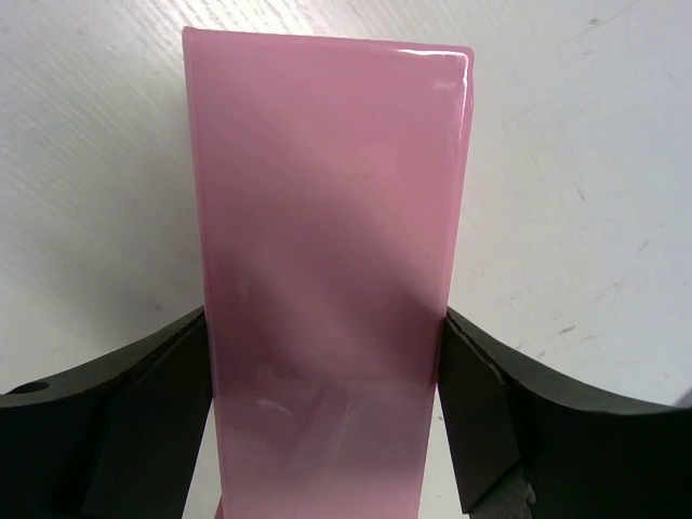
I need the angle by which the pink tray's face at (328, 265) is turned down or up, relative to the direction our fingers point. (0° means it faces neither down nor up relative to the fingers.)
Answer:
32° up
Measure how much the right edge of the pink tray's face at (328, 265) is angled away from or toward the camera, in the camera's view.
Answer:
0°
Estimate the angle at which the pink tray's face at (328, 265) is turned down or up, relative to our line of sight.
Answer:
19° down
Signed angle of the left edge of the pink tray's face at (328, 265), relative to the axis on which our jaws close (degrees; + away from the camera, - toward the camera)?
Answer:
-3
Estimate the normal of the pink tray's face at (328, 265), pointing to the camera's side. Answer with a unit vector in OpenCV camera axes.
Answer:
[0.05, 0.31, -0.95]
